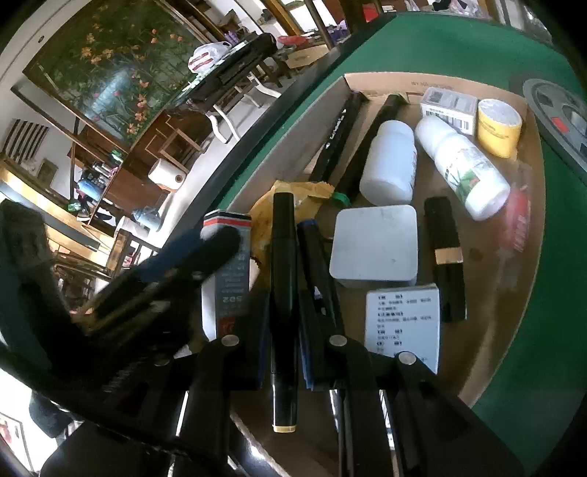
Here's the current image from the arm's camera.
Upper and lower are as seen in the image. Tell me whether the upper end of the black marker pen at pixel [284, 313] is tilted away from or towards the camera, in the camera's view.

Away.

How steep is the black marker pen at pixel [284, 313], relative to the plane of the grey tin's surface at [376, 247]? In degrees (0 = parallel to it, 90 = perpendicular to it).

5°.

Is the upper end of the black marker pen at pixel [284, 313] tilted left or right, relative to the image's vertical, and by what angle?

1° left.

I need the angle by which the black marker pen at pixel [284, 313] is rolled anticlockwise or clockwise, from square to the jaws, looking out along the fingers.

1° anticlockwise.

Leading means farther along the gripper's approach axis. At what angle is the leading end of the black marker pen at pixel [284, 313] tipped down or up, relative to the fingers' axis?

51° up.

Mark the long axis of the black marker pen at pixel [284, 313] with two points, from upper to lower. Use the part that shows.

[282, 192] and [286, 432]

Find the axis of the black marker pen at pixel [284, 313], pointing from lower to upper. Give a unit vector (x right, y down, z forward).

[-0.04, -0.91, 0.42]

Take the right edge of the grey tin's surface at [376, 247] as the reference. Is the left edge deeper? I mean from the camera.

Yes.

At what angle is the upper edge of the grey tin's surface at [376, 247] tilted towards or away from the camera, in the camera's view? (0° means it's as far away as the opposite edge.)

24° away.

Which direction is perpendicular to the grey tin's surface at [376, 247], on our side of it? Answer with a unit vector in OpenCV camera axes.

[-0.47, -0.43, -0.77]

